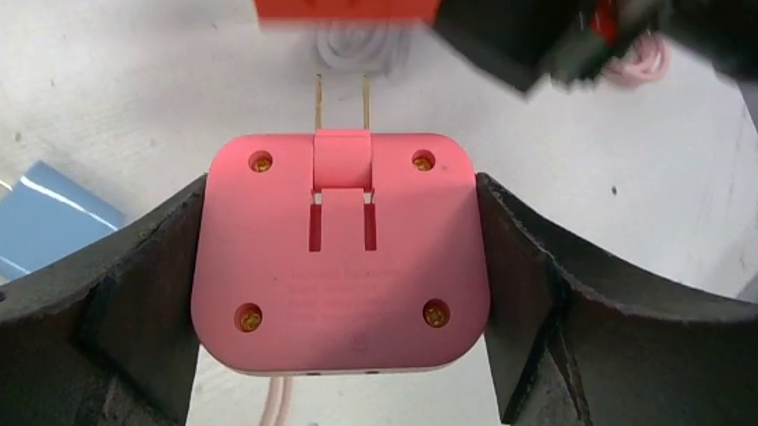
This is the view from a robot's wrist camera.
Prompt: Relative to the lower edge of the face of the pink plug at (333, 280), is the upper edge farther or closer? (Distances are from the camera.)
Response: Farther.

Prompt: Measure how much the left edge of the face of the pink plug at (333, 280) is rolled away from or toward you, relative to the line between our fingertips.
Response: Toward me by 2°.

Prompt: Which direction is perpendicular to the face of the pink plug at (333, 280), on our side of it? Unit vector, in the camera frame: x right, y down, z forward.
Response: x=0.04, y=-0.28, z=-0.96

